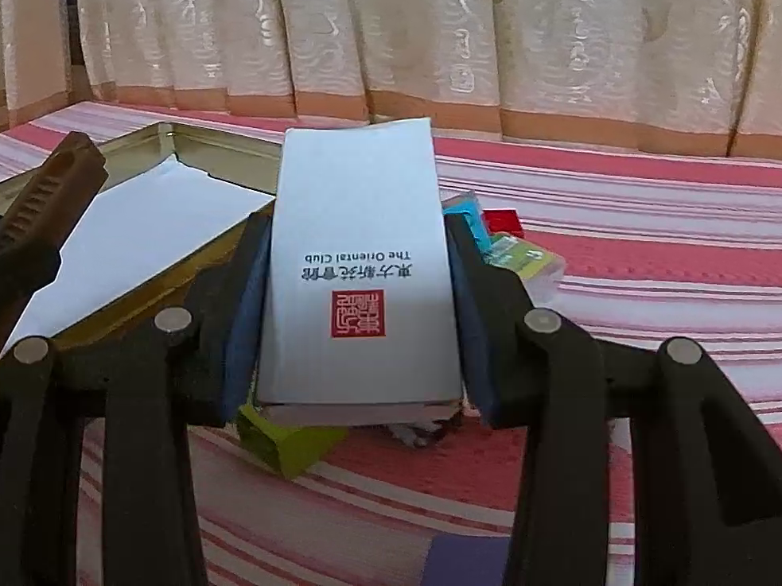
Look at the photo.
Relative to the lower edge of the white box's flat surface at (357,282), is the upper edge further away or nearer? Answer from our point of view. further away
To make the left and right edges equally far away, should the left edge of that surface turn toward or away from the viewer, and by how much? turn it 5 degrees toward the viewer
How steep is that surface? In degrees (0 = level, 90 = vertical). 29 degrees
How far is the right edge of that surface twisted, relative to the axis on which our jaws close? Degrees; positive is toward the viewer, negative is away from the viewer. 5
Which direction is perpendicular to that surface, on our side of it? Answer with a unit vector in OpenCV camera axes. (-0.03, -0.38, -0.92)
